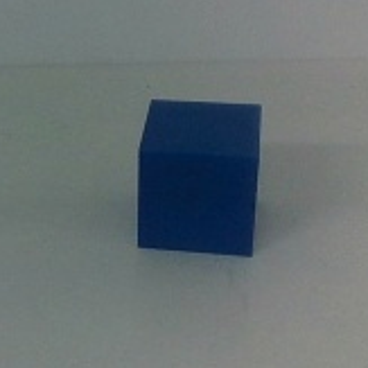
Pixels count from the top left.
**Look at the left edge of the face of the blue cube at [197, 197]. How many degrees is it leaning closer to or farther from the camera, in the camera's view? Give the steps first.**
Normal (right, down, forward): x=-0.05, y=0.57, z=-0.82
Result: 3 degrees farther from the camera.

